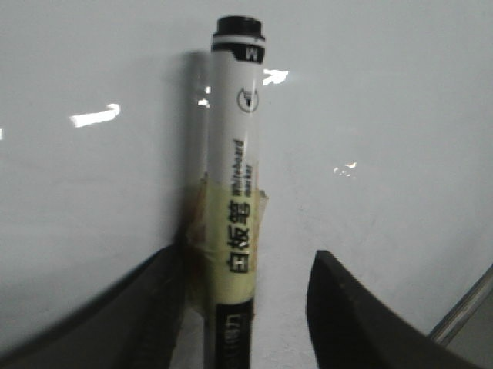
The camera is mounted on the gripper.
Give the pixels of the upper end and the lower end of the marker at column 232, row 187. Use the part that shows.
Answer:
column 236, row 16 and column 228, row 368
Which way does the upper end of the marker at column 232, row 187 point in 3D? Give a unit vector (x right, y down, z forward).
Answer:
(0.03, -0.99, -0.12)
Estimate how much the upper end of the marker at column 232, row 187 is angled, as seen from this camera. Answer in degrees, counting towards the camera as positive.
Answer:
9
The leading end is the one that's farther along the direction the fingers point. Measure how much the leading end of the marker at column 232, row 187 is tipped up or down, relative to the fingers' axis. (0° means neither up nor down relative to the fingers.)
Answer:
up by 74 degrees
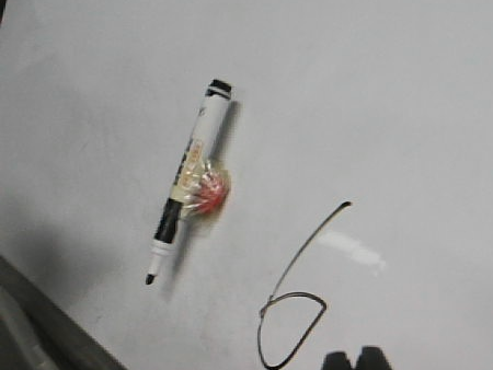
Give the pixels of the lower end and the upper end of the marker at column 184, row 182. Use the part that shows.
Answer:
column 145, row 283 and column 223, row 81
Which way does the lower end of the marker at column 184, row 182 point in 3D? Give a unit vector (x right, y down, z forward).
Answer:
(-0.37, 0.93, 0.06)
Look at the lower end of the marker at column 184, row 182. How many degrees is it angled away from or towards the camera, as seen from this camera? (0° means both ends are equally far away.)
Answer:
away from the camera by 6 degrees
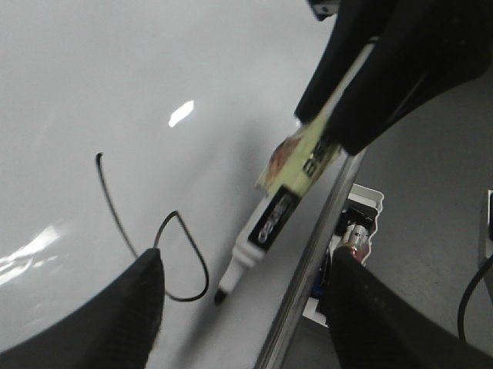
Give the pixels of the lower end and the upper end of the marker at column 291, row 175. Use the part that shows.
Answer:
column 218, row 305 and column 368, row 40
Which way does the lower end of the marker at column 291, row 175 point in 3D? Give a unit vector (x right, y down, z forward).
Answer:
(-0.50, 0.84, -0.22)
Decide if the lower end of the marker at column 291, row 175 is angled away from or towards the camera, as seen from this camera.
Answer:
towards the camera
